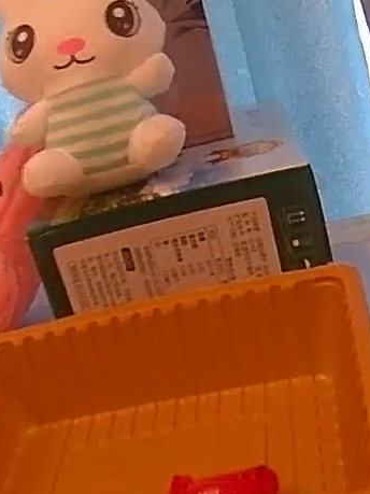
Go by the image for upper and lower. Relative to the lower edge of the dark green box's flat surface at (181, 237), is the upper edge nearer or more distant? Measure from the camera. nearer
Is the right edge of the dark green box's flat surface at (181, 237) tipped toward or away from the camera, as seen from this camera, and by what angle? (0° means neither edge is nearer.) 3 degrees toward
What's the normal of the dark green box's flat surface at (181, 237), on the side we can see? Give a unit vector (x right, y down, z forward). [-0.05, 0.28, -0.96]
